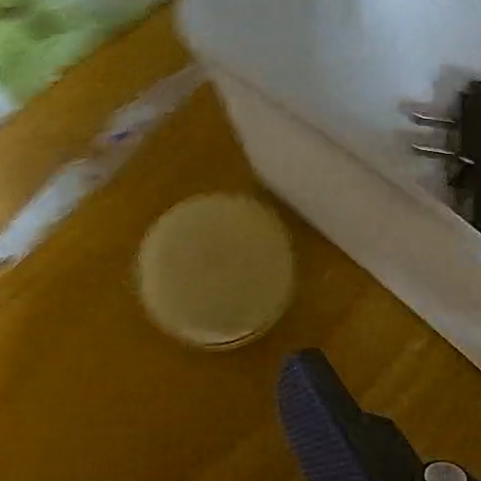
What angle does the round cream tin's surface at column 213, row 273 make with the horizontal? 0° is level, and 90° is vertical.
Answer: 2 deg.
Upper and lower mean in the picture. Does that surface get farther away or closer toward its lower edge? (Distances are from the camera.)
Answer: Closer.
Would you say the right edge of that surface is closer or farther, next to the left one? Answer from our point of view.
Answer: Closer.
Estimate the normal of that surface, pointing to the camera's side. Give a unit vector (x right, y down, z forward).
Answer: x=-0.16, y=-0.33, z=-0.93
